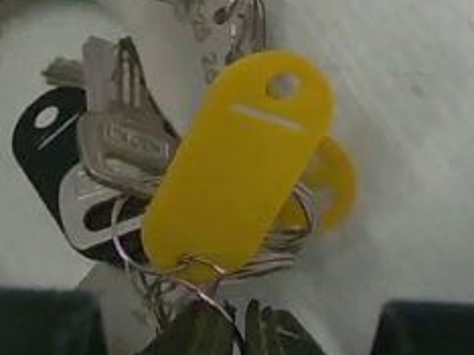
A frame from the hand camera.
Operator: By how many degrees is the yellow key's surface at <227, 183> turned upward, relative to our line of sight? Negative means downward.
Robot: -28
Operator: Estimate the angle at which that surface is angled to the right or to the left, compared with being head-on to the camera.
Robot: To the left by 4°.
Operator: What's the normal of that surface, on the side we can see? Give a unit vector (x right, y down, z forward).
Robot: [-0.06, 0.46, -0.89]
